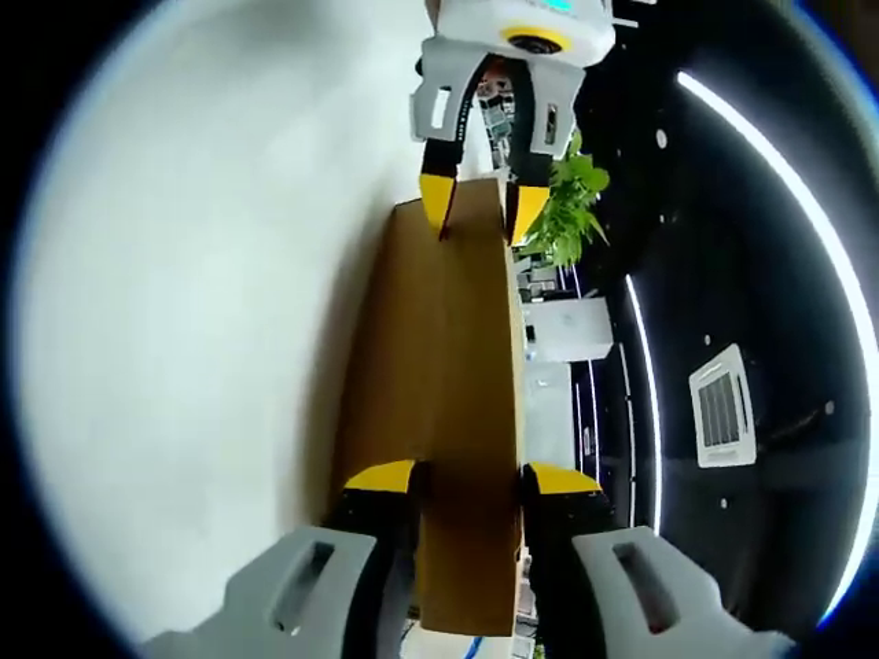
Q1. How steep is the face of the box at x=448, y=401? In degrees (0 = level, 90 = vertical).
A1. 87 degrees.

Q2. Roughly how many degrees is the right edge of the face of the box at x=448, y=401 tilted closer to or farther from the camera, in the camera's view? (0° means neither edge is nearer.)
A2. Closer by 22 degrees.

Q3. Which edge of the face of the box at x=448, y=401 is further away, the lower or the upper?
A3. Upper.

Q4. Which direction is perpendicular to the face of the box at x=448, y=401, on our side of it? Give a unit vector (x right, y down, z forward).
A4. (-0.38, -0.49, -0.78)

